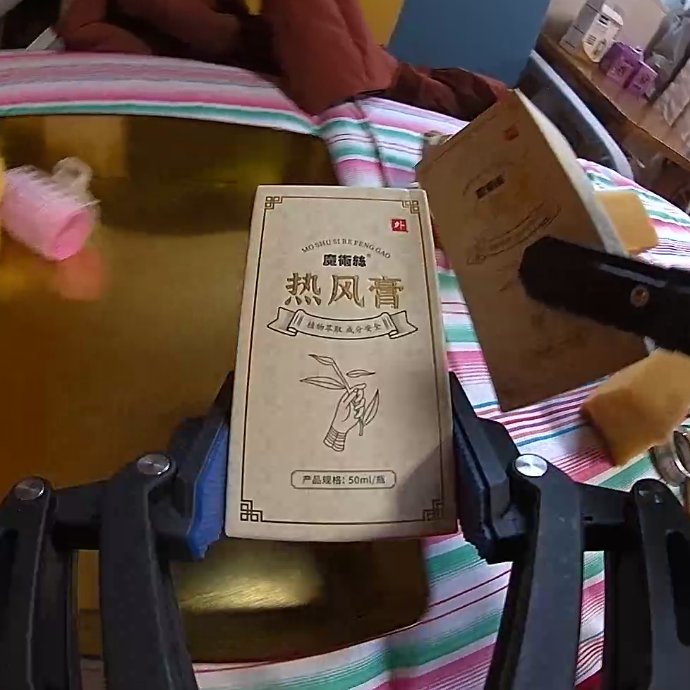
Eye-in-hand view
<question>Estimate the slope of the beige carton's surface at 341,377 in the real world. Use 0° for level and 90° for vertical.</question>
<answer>18°</answer>
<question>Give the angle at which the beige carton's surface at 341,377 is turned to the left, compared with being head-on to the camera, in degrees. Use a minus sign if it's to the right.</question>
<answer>-2</answer>
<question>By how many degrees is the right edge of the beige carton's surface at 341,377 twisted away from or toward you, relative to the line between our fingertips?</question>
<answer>1° away</answer>
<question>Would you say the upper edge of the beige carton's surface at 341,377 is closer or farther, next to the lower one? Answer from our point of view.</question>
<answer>farther</answer>
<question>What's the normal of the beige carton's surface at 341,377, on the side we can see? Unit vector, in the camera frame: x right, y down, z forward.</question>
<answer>(0.05, -0.33, -0.94)</answer>
